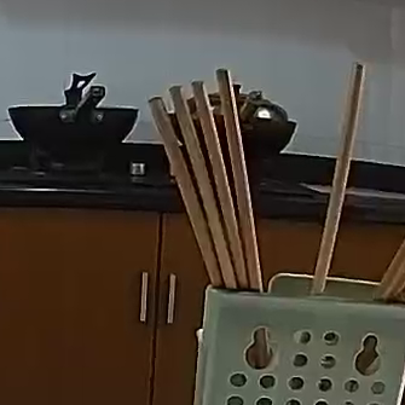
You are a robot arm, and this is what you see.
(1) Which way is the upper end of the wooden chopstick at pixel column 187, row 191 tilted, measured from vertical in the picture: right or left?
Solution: left
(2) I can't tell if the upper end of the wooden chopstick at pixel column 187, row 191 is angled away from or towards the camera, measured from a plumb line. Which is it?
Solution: towards
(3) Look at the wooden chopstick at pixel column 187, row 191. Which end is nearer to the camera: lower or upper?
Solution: upper
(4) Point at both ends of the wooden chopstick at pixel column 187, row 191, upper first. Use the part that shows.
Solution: column 155, row 97 and column 218, row 286
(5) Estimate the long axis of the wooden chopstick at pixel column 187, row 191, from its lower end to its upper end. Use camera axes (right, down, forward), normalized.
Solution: [-0.27, -0.85, -0.45]
